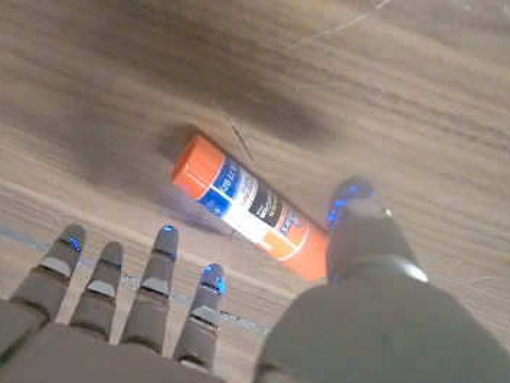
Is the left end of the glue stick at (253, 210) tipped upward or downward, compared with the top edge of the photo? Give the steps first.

Ends: left (181, 154); right (329, 269)
Result: up

